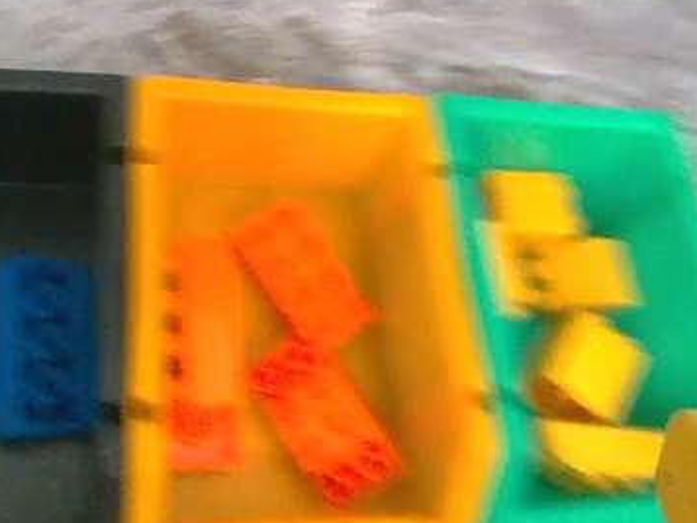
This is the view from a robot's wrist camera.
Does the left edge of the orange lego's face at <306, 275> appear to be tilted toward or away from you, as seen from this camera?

toward me

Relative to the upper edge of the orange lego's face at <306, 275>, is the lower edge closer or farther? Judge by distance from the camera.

closer

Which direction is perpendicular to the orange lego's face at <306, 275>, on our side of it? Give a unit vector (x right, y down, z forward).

x=0.31, y=-0.34, z=-0.89

